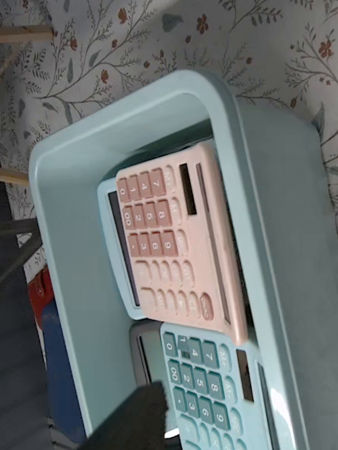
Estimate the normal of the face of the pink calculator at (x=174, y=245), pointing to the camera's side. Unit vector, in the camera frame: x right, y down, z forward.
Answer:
x=-0.83, y=0.22, z=-0.51
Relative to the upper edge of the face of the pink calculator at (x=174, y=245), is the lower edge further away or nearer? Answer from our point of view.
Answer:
Further away
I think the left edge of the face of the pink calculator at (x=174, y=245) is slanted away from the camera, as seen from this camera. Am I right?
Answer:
Yes
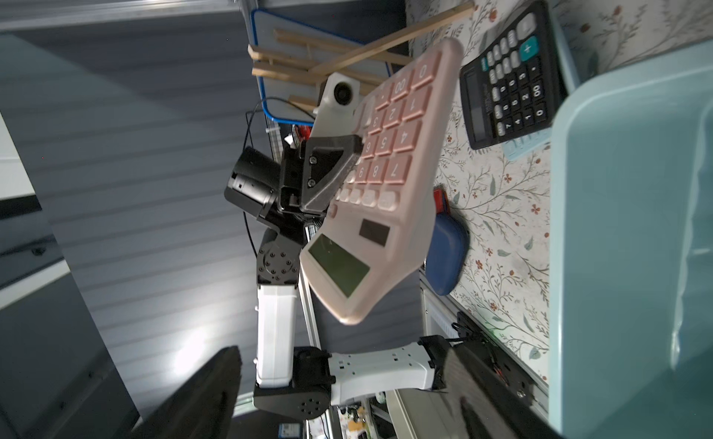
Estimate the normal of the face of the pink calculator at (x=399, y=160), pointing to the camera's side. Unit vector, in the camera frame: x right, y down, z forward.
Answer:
x=-0.85, y=-0.27, z=-0.46
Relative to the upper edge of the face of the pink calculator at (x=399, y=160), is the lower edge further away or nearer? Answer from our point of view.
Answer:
Nearer
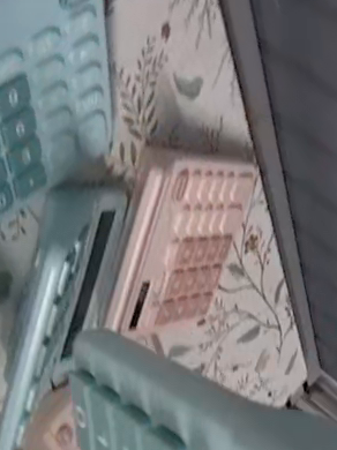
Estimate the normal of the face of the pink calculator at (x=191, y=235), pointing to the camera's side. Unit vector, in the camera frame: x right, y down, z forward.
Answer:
x=0.76, y=0.44, z=-0.49
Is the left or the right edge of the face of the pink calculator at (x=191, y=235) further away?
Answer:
The right edge
